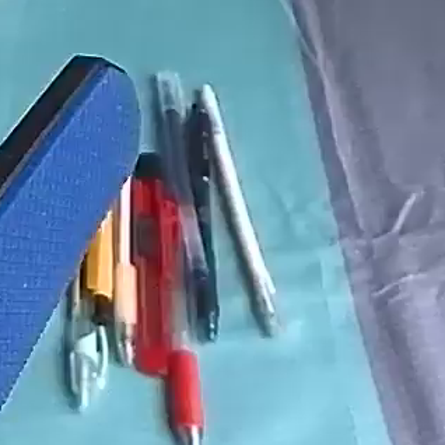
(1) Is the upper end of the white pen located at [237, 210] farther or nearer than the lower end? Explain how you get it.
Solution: Ends: upper [203, 85]; lower [275, 333]
Axis, lower to upper (right, down, forward): x=-0.20, y=-0.81, z=0.55
Result: farther
